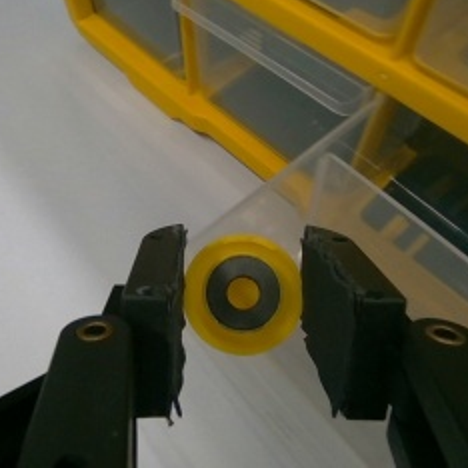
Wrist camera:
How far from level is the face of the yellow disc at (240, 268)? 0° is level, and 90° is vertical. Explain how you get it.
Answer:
Normal (right, down, forward): (0.09, -0.01, -1.00)
Up: (0.01, -0.49, -0.87)
Result: 29 degrees
